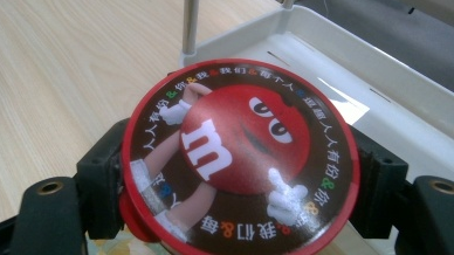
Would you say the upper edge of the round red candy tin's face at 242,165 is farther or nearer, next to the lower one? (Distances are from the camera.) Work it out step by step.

Normal (right, down, forward): [0.11, -0.50, -0.86]
Result: Farther

